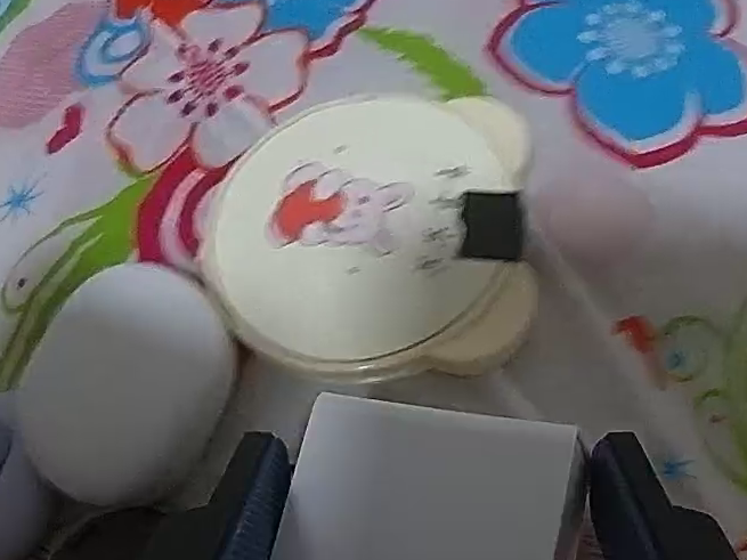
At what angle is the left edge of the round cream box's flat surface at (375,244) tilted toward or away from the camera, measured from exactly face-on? 13° away
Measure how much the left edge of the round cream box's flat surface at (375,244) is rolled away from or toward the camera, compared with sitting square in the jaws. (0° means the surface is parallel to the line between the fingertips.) 7° away
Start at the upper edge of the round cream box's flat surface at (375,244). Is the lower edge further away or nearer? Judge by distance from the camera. nearer
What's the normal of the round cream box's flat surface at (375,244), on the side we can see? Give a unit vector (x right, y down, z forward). [-0.20, -0.46, -0.87]
